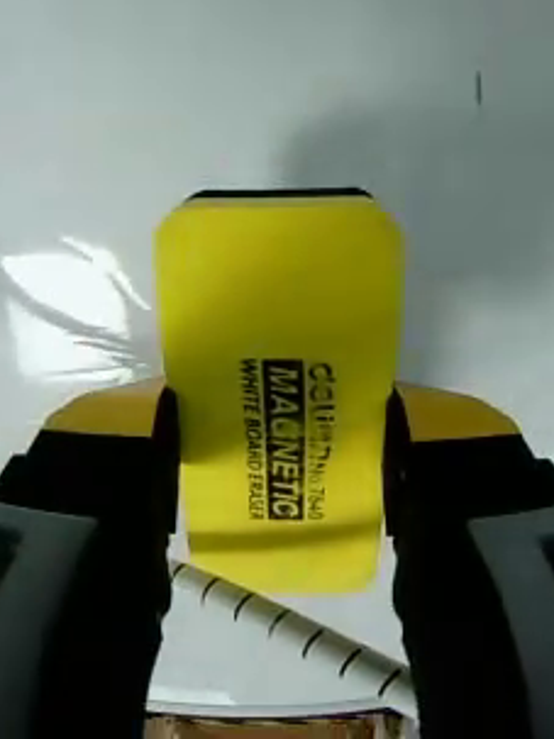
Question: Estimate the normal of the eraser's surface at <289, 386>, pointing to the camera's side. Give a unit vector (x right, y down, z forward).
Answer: [-0.05, 0.40, -0.91]

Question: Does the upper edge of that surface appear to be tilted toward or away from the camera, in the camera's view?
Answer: toward

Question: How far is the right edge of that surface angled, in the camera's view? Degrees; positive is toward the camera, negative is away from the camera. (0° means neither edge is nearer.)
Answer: 2

